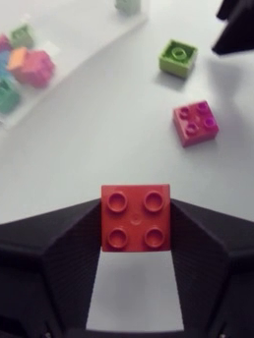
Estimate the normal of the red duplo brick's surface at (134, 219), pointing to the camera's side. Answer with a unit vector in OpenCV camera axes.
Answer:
(-0.03, -0.18, -0.98)
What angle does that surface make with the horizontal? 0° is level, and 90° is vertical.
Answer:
8 deg.
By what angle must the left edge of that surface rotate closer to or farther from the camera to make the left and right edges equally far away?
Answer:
0 deg.
